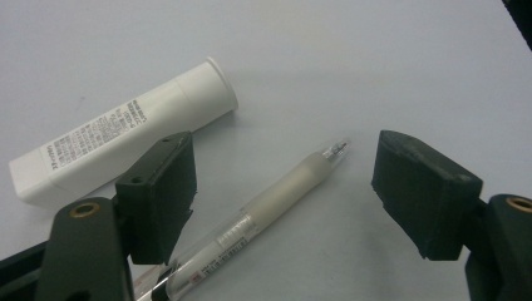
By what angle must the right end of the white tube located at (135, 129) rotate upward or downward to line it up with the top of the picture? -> Turn it down by 30°.
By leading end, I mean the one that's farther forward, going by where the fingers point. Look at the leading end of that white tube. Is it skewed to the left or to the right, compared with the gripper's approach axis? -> Right.
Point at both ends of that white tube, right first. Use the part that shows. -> (225, 77) and (17, 195)
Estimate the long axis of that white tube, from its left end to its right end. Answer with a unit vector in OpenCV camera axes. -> [0.82, -0.53, 0.19]
